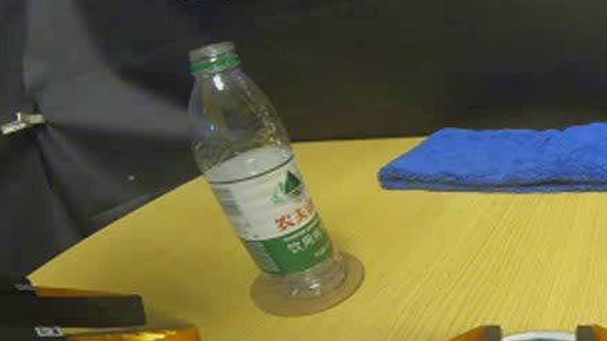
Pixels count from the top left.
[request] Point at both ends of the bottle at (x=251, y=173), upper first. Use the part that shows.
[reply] (x=208, y=43) and (x=321, y=298)
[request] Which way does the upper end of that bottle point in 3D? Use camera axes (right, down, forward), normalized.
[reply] [-0.37, -0.89, -0.28]
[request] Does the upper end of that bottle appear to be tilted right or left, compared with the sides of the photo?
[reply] Left.
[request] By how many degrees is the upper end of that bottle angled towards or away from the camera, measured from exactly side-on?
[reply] 16° towards.
